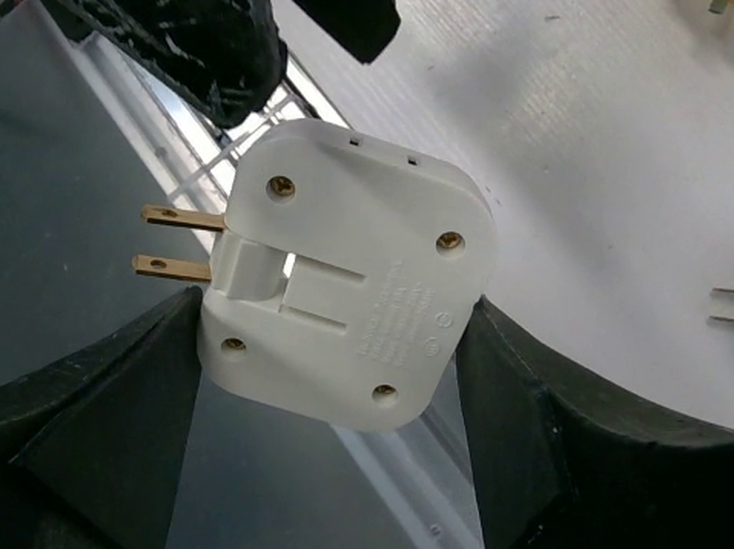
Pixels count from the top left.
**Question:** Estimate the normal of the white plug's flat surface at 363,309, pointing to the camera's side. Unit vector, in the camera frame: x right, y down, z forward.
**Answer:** (-0.02, 0.44, -0.90)

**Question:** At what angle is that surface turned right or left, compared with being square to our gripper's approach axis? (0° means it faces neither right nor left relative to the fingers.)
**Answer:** Left by 2°.

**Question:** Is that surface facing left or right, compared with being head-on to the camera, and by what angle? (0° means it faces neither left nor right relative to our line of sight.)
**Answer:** Left by 2°.

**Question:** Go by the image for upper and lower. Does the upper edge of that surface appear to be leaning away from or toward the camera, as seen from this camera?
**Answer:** Toward.

